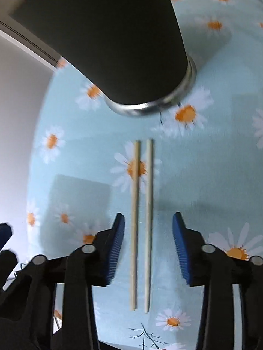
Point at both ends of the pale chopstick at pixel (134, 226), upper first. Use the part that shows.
(137, 140) and (134, 310)
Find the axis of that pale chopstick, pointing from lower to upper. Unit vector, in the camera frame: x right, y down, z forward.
x=0.04, y=-0.99, z=0.11
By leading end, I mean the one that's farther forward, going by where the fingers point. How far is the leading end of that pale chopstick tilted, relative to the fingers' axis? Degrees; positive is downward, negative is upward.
-69
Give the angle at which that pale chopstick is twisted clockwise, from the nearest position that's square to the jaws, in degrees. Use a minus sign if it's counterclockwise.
1
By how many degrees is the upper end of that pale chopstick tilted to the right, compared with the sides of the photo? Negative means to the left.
1
